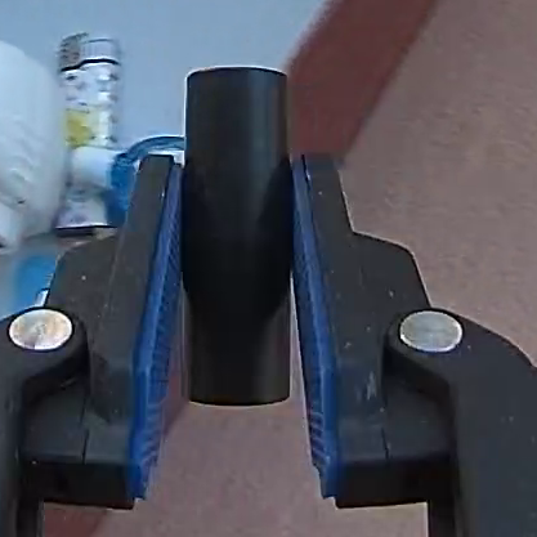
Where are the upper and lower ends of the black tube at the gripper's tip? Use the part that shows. (233, 66) and (239, 406)
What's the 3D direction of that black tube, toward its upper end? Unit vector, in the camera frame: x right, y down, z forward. (-0.02, -1.00, -0.10)
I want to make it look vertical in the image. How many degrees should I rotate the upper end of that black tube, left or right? Turn it 1° right
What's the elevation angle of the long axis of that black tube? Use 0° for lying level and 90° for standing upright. 20°
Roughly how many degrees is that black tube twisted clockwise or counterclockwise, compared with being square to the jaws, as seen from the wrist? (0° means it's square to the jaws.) 1° counterclockwise
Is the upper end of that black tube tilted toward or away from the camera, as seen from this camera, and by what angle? 3° toward
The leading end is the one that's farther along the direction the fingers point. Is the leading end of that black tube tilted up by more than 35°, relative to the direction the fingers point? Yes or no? Yes
